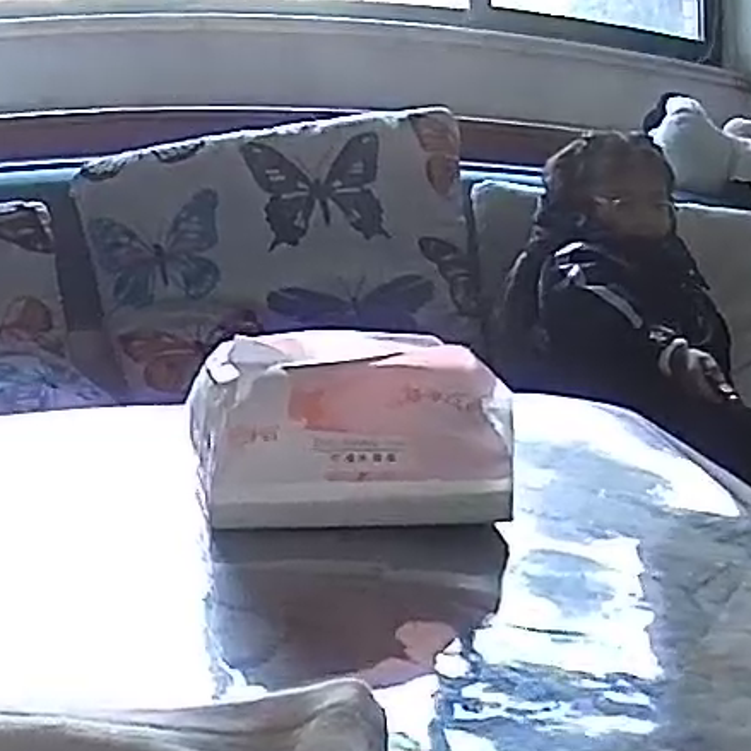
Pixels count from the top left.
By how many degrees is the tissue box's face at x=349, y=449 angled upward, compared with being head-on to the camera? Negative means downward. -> 9
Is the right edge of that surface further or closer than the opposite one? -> further
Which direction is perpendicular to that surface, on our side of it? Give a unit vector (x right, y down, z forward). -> (0.19, -0.21, -0.96)
